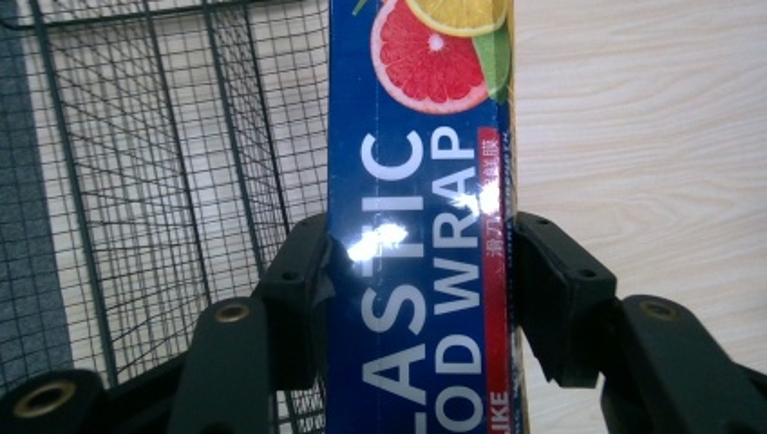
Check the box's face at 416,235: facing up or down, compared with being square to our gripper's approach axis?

up

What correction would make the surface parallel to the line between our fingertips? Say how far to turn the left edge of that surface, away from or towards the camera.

turn it towards the camera by 4 degrees

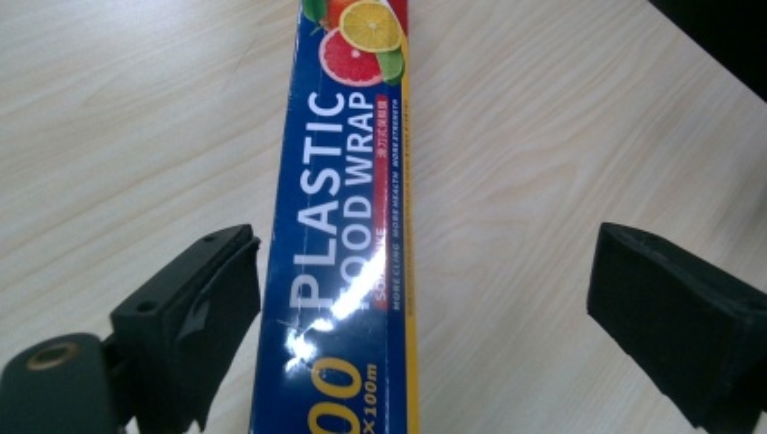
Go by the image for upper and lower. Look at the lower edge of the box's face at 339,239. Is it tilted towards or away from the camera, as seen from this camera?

towards the camera

